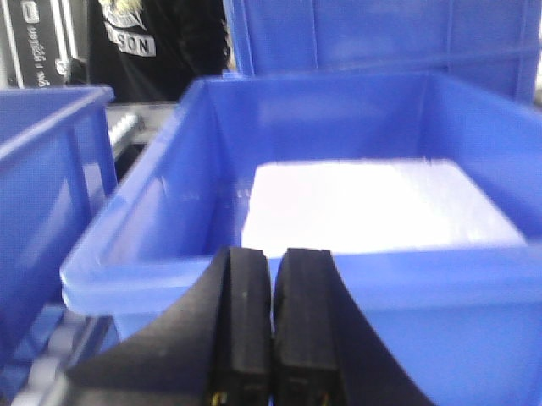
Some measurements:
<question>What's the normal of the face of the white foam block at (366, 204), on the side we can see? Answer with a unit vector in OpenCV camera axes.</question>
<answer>(-0.03, -0.90, -0.44)</answer>
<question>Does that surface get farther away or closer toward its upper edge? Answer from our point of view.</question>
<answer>Farther away</answer>
